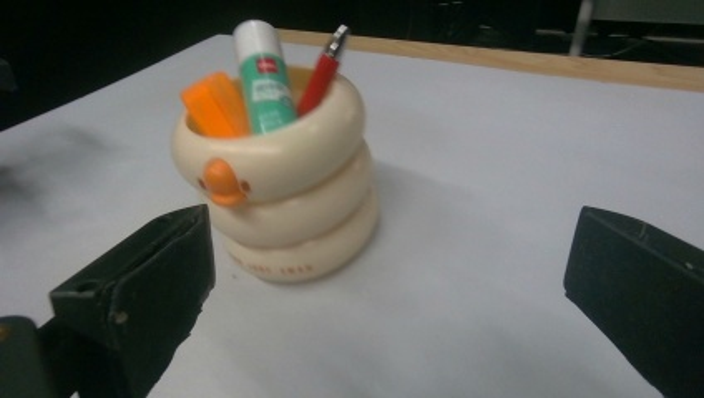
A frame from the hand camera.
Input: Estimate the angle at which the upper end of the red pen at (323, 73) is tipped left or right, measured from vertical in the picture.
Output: Right by 26 deg.
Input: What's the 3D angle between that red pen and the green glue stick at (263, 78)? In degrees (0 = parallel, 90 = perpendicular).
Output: 63 deg.
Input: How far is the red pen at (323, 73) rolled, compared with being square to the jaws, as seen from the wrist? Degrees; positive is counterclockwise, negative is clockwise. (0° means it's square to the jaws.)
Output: -28
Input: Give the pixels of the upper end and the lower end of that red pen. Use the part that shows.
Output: (346, 26) and (302, 116)
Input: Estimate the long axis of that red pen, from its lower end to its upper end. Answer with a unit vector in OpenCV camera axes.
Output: x=0.48, y=-0.79, z=-0.37
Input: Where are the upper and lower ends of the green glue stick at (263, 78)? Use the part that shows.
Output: (253, 20) and (273, 132)
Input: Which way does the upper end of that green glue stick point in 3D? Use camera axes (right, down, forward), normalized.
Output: x=-0.23, y=-0.90, z=0.38
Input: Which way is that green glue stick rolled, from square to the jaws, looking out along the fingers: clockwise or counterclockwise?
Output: Counterclockwise.
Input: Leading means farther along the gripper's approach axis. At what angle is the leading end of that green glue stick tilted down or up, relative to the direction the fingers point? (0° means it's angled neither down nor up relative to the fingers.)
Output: Up by 49 deg.
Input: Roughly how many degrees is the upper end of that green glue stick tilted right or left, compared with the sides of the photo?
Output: Left by 10 deg.
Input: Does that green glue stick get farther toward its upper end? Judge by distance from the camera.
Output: Yes.
